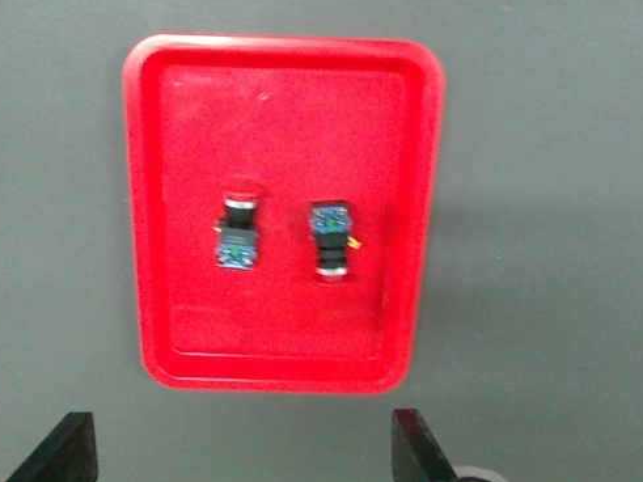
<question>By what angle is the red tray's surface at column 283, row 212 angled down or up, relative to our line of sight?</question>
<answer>14 degrees down</answer>
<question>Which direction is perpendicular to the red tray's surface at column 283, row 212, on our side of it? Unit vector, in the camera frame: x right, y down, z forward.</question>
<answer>[0.08, 0.30, -0.95]</answer>
